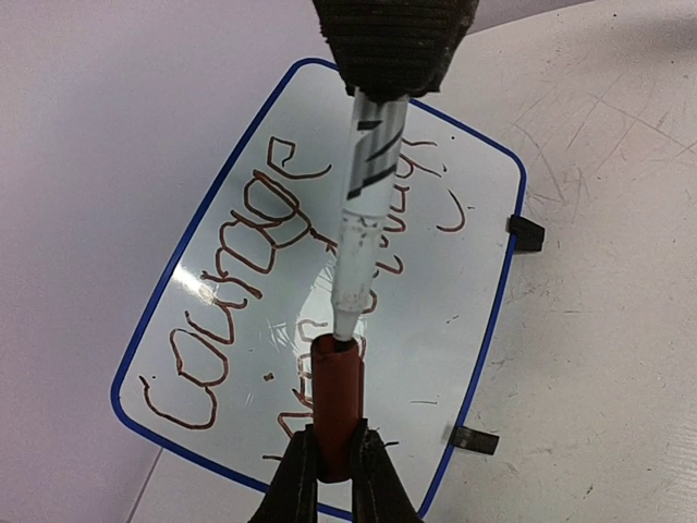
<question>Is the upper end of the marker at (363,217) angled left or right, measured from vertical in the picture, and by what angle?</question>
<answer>10 degrees right</answer>
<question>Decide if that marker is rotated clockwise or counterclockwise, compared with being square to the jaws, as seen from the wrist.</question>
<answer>clockwise</answer>
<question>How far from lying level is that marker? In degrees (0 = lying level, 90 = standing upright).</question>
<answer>38 degrees</answer>
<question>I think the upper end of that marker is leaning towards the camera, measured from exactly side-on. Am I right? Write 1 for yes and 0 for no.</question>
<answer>1</answer>
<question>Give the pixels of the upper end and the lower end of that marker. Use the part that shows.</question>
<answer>(383,93) and (341,340)</answer>
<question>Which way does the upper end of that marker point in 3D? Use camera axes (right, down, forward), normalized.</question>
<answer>x=0.14, y=-0.89, z=-0.44</answer>
